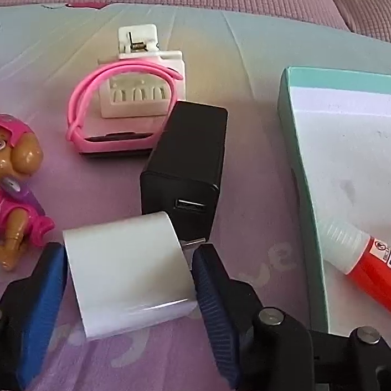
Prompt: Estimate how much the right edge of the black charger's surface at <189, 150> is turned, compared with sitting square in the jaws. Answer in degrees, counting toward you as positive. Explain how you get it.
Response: Normal (right, down, forward): (0.10, -0.63, -0.77)
Line between the fingertips: (0.98, -0.01, 0.21)
Result: 3

